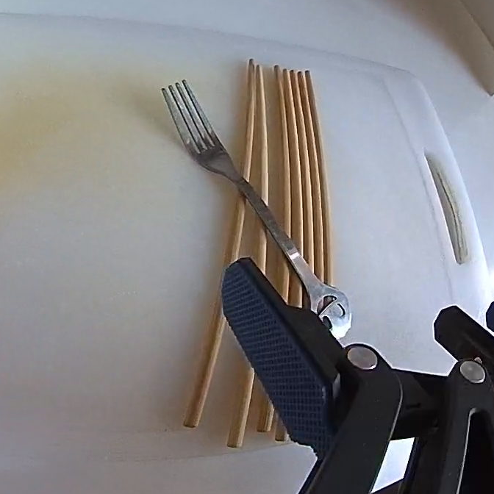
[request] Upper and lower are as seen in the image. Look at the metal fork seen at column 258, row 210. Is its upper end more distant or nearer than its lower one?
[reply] more distant
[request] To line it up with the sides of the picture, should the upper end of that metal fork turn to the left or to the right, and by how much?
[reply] turn it 38 degrees right
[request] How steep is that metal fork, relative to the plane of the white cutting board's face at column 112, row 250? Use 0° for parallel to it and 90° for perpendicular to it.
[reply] 3 degrees
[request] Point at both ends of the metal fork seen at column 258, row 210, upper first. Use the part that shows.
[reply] column 160, row 91 and column 347, row 332
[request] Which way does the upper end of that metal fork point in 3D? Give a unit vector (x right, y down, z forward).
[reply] [-0.60, -0.79, 0.10]
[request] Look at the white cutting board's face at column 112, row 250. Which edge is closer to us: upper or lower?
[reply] lower
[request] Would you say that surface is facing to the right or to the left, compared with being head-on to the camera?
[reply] right
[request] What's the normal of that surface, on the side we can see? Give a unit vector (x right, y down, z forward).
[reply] [0.41, -0.35, -0.84]
